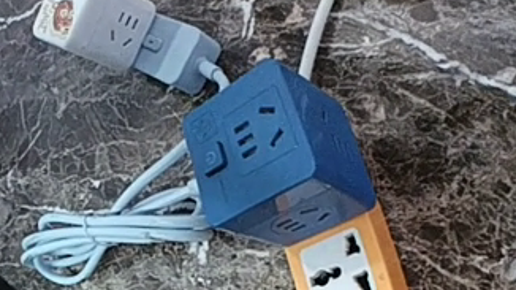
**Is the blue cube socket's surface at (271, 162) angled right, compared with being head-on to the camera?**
no

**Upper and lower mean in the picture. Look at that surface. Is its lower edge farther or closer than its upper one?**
closer

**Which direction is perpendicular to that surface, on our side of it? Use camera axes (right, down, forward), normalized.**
(-0.57, -0.27, -0.78)

